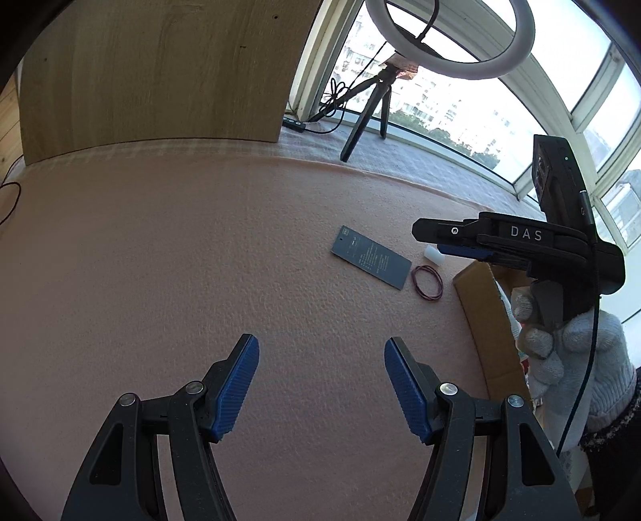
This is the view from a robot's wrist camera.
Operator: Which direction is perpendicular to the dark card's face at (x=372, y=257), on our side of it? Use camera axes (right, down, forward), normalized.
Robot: [0.31, -0.54, -0.78]
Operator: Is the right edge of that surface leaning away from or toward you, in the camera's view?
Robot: away
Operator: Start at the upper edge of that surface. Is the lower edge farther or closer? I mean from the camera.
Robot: closer
